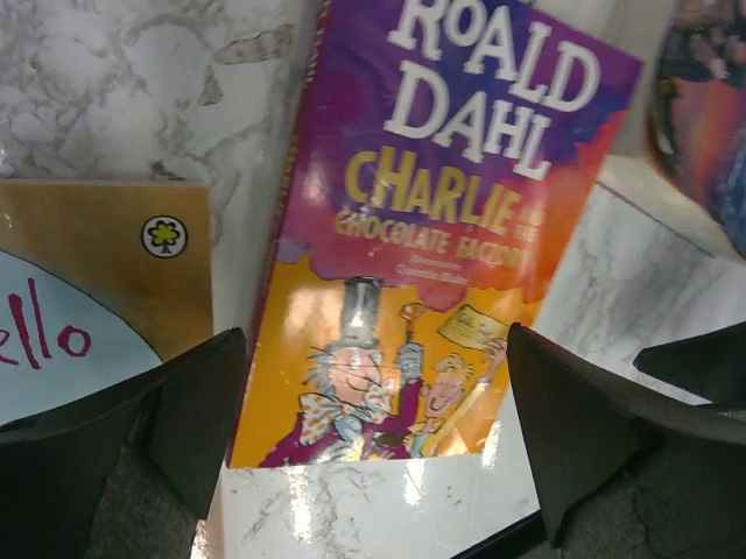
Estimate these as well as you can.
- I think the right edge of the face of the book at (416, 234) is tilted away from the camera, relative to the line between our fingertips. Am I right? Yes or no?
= yes
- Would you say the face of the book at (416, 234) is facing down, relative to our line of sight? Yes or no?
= yes
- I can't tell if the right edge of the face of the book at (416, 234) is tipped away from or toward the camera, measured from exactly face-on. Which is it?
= away
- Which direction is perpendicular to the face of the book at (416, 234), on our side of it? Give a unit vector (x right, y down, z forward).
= [0.37, 0.33, -0.87]
